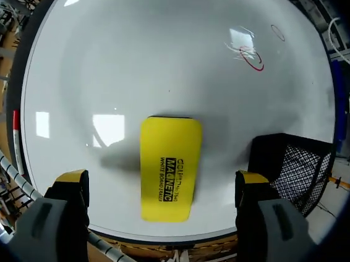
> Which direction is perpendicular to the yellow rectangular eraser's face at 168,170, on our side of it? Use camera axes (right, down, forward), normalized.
(0.08, 0.12, -0.99)
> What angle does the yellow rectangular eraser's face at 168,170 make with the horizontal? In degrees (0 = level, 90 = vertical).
1 degree.
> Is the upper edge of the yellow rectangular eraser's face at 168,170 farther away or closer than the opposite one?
Closer.
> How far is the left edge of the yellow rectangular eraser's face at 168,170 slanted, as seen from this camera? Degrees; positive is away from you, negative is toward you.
-2
